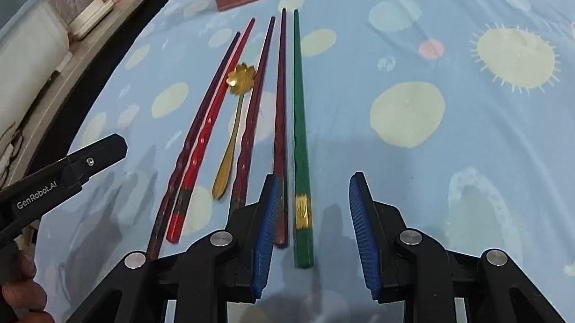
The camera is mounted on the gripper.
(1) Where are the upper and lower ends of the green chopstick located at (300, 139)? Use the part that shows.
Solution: (296, 9) and (305, 268)
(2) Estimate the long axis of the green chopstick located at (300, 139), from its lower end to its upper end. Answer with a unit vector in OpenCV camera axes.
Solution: [0.00, -0.84, 0.54]
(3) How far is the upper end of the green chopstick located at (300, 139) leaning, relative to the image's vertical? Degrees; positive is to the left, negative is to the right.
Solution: 2
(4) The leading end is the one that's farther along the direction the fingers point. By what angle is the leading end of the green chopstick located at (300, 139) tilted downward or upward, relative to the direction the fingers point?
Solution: Up by 33°
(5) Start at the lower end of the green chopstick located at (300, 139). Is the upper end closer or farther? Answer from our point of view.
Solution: Farther
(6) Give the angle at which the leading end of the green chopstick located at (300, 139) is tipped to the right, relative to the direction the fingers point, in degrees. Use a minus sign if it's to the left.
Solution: -4
